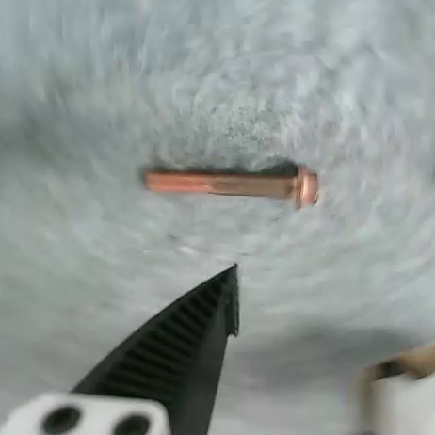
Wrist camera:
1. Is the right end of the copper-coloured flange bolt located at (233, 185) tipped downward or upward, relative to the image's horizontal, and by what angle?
downward by 3 degrees
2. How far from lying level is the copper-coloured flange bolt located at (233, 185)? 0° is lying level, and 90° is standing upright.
0 degrees
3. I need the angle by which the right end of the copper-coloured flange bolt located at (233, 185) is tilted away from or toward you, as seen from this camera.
0 degrees
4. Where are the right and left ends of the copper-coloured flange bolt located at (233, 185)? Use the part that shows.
(318, 189) and (145, 180)
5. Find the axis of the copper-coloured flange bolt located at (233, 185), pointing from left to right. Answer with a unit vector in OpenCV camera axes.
[1.00, 0.05, -0.03]
